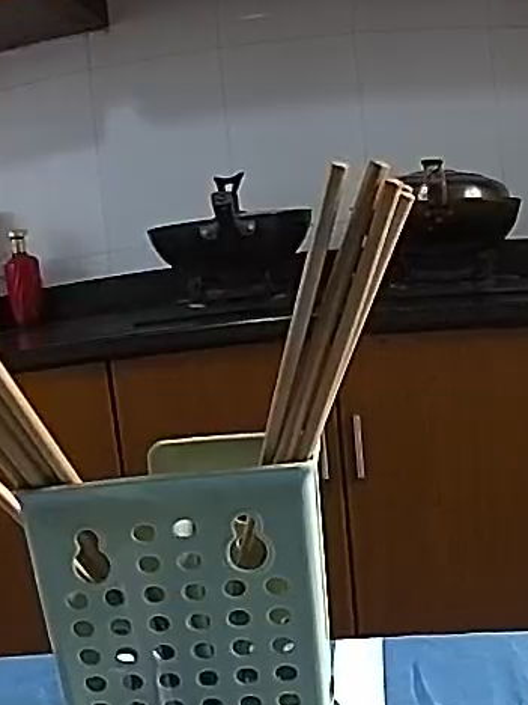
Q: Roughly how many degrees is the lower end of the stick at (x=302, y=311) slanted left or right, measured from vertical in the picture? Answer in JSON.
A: {"direction": "left", "degrees": 14}
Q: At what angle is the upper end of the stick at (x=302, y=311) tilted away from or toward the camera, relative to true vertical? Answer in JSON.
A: {"direction": "toward", "degrees": 18}
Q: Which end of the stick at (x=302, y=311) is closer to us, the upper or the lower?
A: upper
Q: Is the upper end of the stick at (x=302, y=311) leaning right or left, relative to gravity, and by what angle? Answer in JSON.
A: {"direction": "right", "degrees": 18}
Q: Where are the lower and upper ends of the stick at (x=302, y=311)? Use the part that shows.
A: (x=265, y=462) and (x=341, y=162)
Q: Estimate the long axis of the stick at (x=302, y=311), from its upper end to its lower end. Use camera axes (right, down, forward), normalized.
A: x=-0.20, y=0.90, z=0.39
